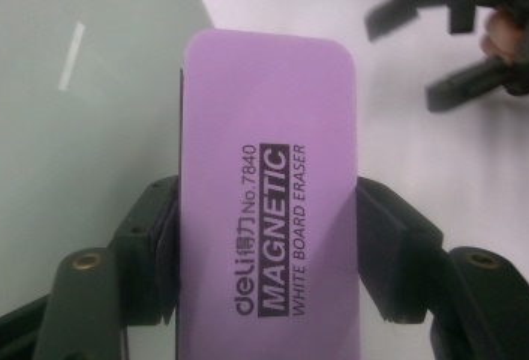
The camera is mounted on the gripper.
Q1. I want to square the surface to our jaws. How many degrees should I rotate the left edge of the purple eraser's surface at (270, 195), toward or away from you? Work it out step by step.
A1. Normal (right, down, forward): x=0.21, y=-0.12, z=-0.97
Line between the fingertips: x=1.00, y=0.00, z=0.10
Result: Turn it away from me by 6°.

